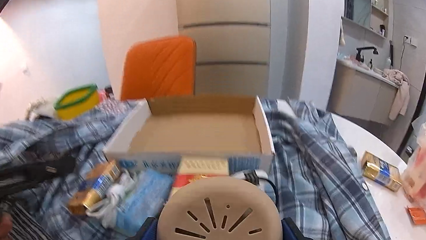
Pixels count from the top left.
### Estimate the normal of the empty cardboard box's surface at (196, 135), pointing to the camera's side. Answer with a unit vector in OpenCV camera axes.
(-0.04, -0.86, -0.50)

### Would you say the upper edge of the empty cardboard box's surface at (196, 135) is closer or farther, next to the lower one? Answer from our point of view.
Farther.

